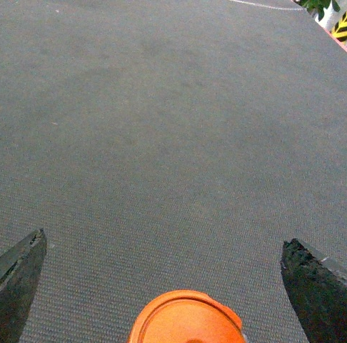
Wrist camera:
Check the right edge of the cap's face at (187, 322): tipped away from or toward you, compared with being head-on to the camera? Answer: Away from me.
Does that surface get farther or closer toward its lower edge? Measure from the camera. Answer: Closer.
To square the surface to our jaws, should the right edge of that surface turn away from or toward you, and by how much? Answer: Turn it 8 degrees toward me.
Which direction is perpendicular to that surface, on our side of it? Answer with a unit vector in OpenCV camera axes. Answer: x=0.25, y=-0.73, z=-0.64
